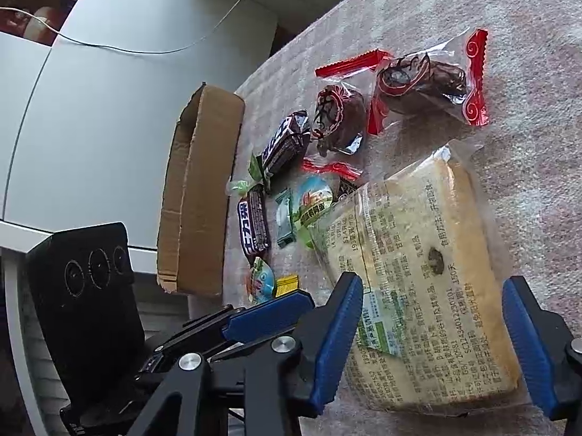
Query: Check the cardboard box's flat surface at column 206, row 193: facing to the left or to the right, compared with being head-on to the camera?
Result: right
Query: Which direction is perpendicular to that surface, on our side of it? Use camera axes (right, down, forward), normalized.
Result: x=0.65, y=-0.03, z=-0.76
